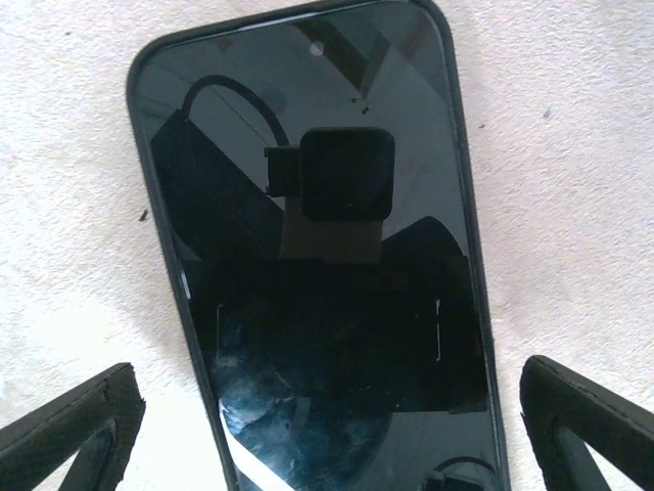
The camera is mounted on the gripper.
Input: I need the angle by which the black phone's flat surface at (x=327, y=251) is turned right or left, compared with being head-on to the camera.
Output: right by 1°
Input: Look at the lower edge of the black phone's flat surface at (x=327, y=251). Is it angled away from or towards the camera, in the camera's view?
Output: away
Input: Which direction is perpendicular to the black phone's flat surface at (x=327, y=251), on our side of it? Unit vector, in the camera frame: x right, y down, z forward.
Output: (0.02, 0.13, -0.99)
